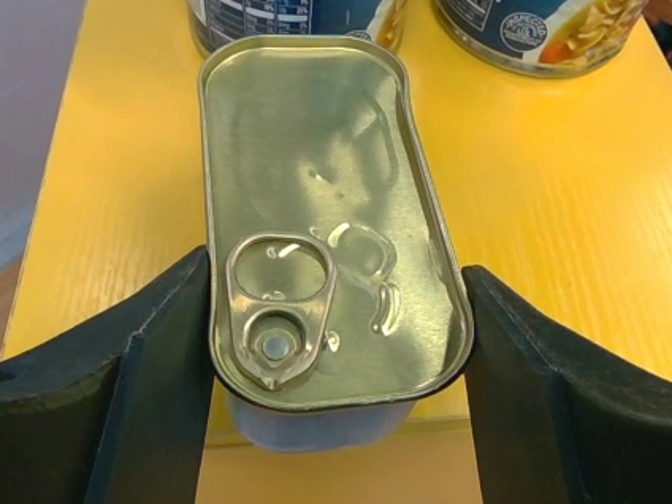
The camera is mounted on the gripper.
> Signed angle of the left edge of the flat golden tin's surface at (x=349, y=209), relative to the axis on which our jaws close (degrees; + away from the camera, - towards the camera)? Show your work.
Normal (right, down, forward): x=0.04, y=-0.52, z=-0.85
Line between the fingertips: x=1.00, y=0.02, z=-0.02
Result: -3
